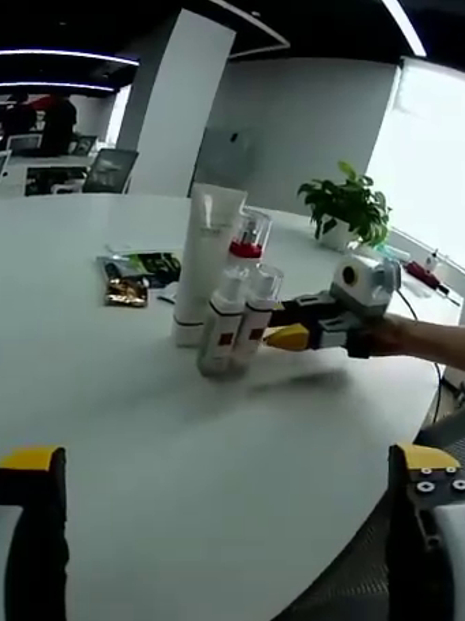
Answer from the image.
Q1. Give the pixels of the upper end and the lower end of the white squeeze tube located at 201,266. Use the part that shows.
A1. 222,186 and 182,346

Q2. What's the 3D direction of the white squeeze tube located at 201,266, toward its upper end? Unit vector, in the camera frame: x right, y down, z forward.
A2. (0.27, -0.85, -0.45)

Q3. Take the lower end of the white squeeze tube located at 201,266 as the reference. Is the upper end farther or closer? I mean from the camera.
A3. Closer

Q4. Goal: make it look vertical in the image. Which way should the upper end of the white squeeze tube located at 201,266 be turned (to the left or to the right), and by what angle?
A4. Turn it to the left by 14 degrees

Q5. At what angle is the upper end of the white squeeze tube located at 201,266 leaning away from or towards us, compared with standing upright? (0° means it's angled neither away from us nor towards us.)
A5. Away from us by 2 degrees

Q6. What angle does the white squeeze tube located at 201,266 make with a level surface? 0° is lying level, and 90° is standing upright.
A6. 88 degrees

